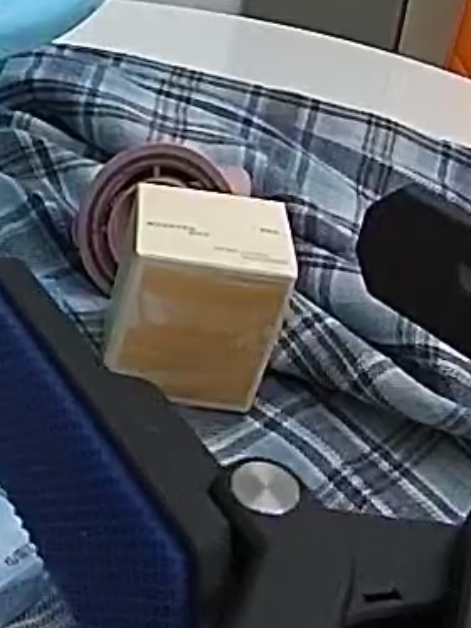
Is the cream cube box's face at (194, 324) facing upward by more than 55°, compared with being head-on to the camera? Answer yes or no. No.
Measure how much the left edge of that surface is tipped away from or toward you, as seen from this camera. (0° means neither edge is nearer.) 3° toward me.
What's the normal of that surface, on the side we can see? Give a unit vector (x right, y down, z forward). (0.08, 0.56, -0.83)
